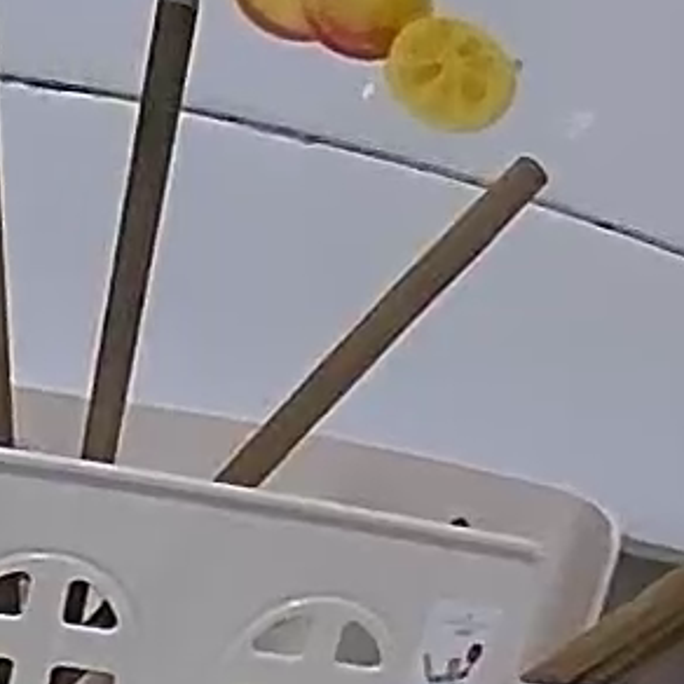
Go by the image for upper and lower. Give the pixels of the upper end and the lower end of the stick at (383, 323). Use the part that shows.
(538, 163) and (228, 487)
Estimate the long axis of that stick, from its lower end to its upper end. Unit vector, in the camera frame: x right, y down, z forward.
(0.68, -0.73, -0.05)
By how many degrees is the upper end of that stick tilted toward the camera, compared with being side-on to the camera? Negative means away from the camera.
2
